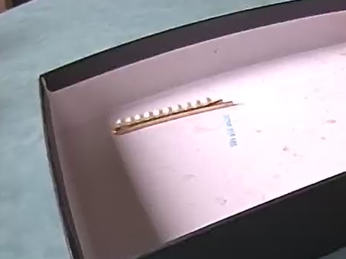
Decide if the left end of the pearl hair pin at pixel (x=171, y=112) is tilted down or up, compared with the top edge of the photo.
Down
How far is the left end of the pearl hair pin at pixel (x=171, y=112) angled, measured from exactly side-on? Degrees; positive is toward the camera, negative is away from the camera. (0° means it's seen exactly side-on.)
2
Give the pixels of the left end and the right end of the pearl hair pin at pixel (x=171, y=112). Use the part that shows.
(x=111, y=128) and (x=231, y=98)
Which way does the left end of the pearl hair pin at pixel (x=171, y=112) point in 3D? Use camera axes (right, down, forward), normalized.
x=-0.97, y=0.23, z=-0.03
